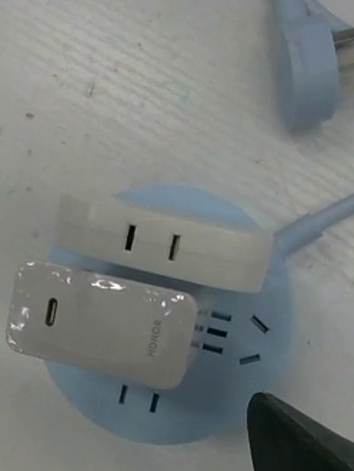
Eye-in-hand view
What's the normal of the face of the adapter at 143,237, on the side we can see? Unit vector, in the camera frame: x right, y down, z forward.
[-0.13, 0.00, -0.99]
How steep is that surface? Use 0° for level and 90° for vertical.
4 deg
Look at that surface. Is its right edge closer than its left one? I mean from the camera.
Yep
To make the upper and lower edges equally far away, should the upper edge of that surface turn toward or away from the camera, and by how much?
0 deg
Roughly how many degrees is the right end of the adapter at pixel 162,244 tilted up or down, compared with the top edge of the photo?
Down by 12 deg
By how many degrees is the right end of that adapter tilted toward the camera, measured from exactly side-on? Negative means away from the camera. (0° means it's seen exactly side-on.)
7
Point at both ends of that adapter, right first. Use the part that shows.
269,267 and 56,222
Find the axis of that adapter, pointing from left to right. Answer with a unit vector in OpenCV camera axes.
[0.97, 0.21, -0.10]
